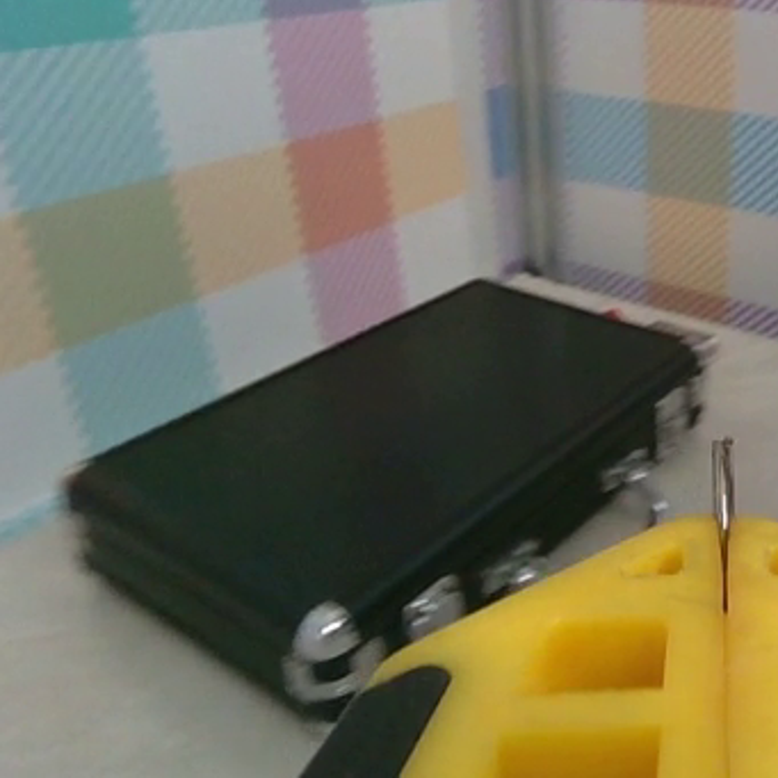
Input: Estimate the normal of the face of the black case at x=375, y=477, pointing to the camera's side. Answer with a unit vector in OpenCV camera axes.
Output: (-0.12, -0.86, -0.49)
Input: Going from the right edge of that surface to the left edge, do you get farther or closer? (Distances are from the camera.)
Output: farther
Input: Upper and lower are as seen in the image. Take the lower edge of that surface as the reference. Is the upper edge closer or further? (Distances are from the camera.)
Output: further
